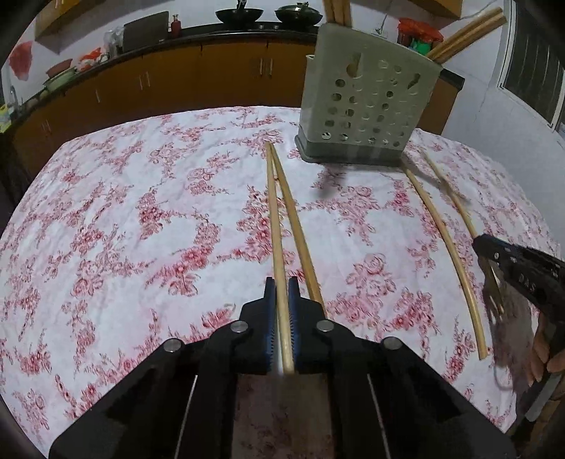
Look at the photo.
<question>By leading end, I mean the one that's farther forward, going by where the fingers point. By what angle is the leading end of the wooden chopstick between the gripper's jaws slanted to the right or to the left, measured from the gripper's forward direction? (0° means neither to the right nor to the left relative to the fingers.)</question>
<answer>left by 6 deg</answer>
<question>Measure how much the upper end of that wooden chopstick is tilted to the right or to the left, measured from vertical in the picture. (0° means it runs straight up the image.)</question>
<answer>left by 5 deg</answer>
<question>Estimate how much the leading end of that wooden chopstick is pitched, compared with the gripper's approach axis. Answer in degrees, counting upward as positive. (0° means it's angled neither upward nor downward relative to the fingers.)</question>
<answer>35</answer>
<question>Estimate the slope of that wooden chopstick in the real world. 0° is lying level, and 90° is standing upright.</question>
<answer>2 deg</answer>
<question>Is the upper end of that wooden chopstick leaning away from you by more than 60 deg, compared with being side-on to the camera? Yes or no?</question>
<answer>no</answer>
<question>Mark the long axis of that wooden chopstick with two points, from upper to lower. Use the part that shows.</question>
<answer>(268, 148) and (289, 374)</answer>
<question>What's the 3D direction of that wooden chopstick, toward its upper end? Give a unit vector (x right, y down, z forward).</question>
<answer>(-0.09, -0.77, 0.64)</answer>
